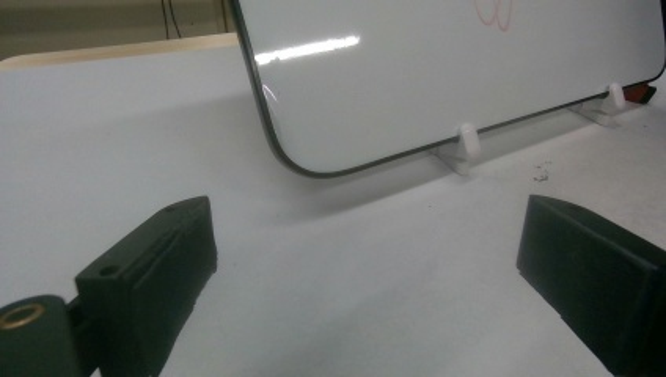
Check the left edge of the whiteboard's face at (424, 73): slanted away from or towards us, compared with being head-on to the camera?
towards
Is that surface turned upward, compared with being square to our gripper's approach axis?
yes
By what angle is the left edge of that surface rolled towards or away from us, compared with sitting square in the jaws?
towards by 22 degrees
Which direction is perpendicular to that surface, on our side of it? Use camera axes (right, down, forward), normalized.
(0.38, 0.00, -0.93)
